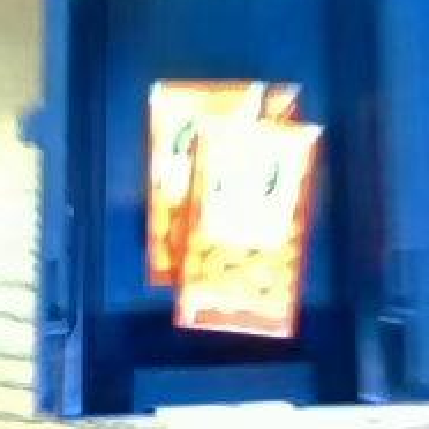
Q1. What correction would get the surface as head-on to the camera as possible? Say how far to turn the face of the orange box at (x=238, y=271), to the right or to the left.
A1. turn it 1° right

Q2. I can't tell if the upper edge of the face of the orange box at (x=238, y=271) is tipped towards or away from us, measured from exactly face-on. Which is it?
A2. towards

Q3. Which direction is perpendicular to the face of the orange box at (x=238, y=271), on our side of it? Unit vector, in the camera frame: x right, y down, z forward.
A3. x=-0.05, y=0.34, z=-0.94

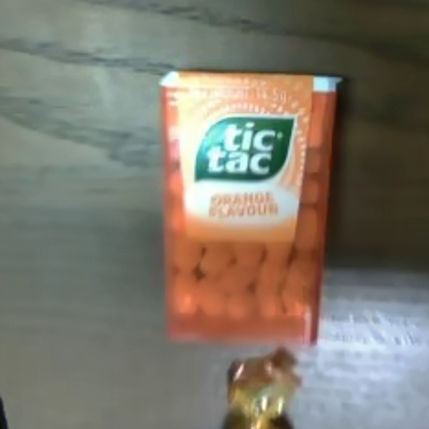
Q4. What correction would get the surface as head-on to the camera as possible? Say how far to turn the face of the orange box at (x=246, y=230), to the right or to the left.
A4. turn it 3° right

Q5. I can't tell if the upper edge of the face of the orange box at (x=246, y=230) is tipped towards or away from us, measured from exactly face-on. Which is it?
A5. towards

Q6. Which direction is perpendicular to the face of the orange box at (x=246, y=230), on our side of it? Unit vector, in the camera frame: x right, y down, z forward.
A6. x=-0.10, y=0.29, z=-0.95

